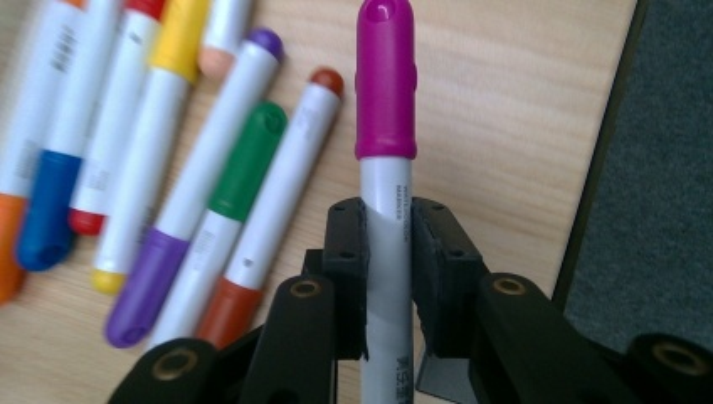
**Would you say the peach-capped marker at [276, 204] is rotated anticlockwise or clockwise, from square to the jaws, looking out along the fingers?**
Clockwise.

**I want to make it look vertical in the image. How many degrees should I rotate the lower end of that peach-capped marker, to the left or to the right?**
Turn it to the right by 22 degrees.

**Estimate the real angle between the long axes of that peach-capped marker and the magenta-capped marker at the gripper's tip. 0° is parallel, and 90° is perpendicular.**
21 degrees.

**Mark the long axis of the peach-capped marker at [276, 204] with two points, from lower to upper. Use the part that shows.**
[217, 347] and [331, 69]

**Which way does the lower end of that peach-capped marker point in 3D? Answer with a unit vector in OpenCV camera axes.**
x=-0.37, y=0.93, z=-0.08

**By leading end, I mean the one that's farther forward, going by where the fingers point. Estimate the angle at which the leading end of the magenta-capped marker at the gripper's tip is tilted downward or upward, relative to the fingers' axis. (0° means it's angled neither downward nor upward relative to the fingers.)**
Upward by 73 degrees.

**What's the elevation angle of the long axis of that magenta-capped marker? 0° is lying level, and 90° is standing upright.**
6 degrees.

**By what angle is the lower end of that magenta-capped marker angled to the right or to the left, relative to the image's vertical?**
To the left by 1 degree.

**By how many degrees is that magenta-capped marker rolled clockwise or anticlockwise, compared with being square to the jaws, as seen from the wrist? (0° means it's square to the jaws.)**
Clockwise by 1 degree.

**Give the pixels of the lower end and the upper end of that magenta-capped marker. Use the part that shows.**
[386, 159] and [390, 0]

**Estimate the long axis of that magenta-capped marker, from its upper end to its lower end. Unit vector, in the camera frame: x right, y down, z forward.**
x=-0.02, y=1.00, z=0.02

